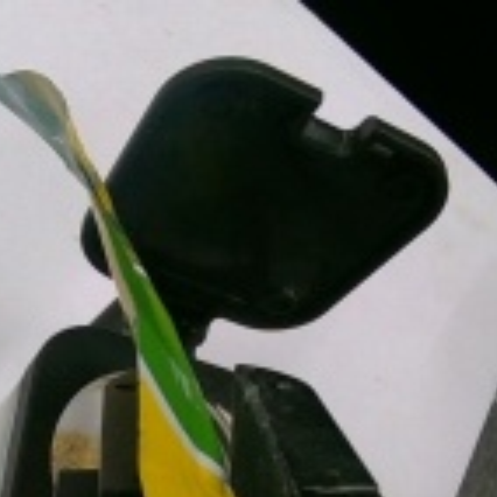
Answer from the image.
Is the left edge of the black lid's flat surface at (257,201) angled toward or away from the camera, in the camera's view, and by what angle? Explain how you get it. Normal (right, down, forward): x=0.00, y=0.74, z=-0.67
Result: Toward by 1 degree.
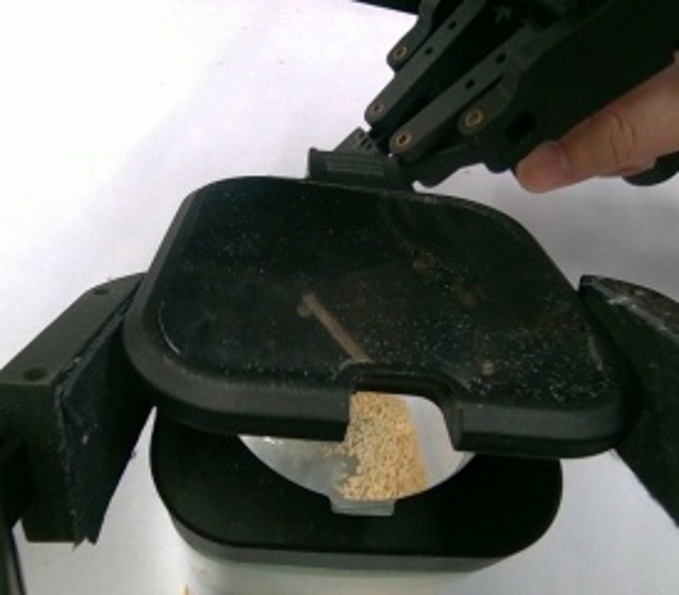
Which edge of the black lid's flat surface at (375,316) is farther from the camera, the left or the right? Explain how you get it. Normal (right, down, forward): x=0.14, y=-0.73, z=-0.67
Result: Right.
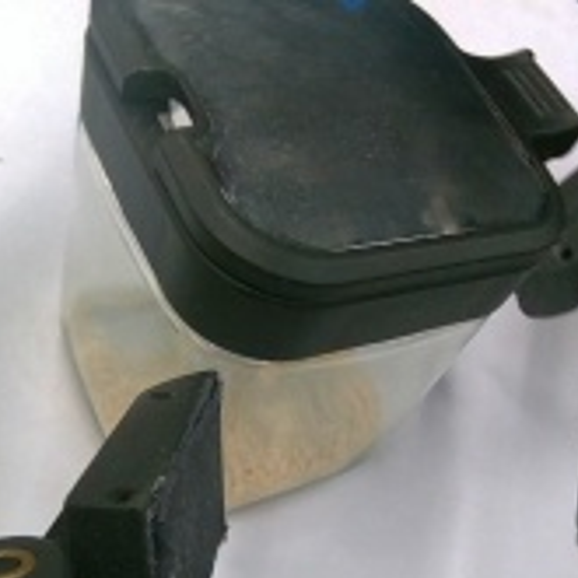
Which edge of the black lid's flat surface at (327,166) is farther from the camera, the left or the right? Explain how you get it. Normal (right, down, forward): x=0.27, y=-0.59, z=-0.76
Result: Right.
